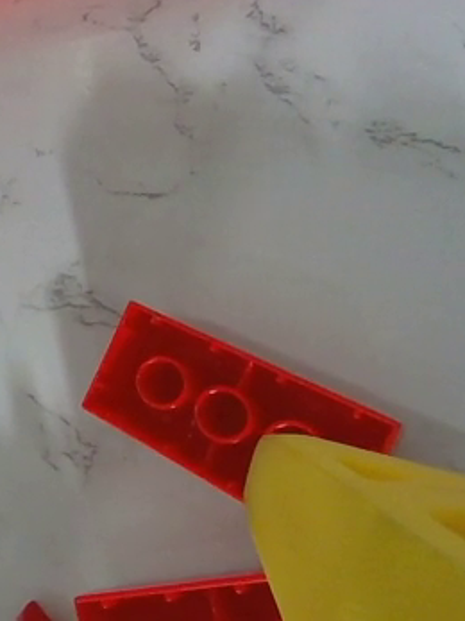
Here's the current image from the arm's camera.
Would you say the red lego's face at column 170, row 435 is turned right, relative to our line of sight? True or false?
False

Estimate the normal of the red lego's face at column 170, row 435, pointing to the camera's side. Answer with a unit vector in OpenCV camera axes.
(-0.18, -0.15, -0.97)

